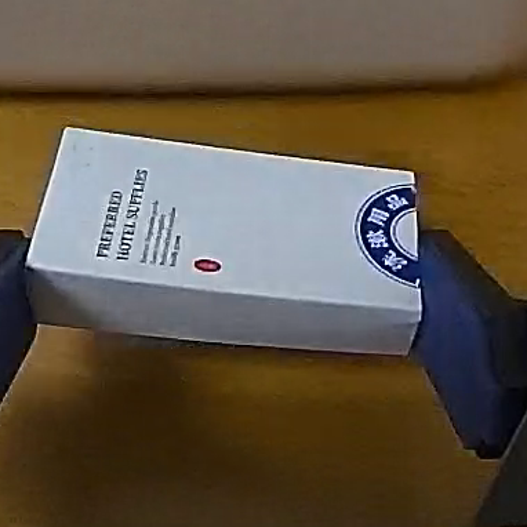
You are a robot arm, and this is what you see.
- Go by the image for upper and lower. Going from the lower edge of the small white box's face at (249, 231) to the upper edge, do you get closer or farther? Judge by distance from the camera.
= farther
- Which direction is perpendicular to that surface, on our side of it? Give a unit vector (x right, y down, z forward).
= [0.09, -0.60, -0.80]
